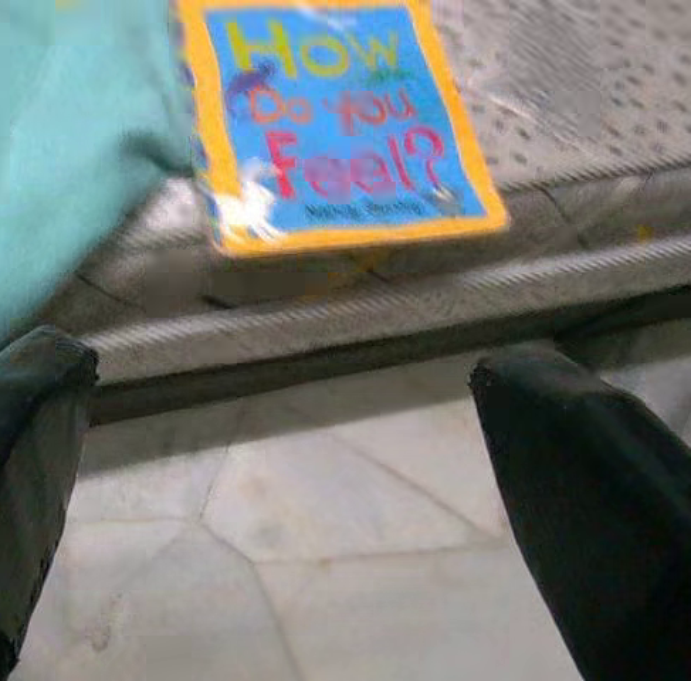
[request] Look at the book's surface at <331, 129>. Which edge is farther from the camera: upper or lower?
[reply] Upper
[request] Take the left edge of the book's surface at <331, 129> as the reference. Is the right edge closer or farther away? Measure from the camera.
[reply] Farther away
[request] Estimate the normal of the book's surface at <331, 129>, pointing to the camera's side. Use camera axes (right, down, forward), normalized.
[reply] [0.30, -0.31, -0.90]
